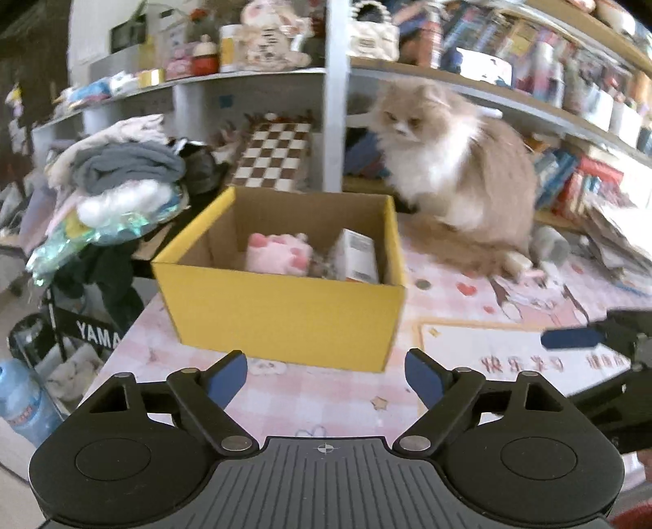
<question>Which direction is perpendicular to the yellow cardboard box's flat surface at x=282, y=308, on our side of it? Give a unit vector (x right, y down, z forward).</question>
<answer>[-0.12, 0.56, -0.82]</answer>
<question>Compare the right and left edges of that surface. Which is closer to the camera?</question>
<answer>right</answer>
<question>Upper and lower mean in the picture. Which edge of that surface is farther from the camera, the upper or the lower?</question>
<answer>lower</answer>
